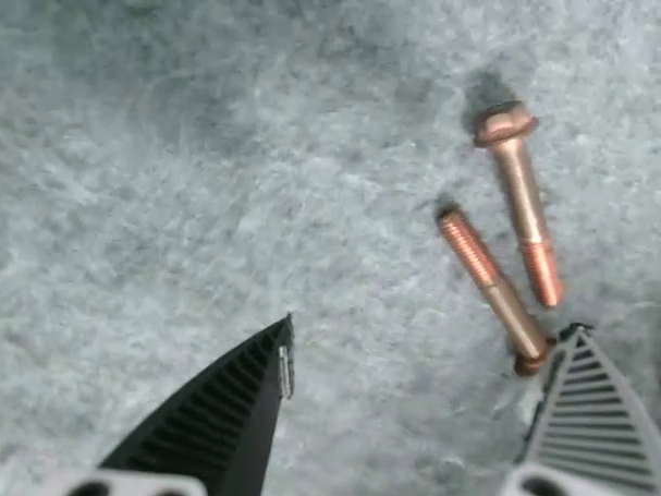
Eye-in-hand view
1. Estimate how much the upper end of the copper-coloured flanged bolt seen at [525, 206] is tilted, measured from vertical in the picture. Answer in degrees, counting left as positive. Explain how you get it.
Ends: upper [497, 106]; lower [553, 306]
Result: 15
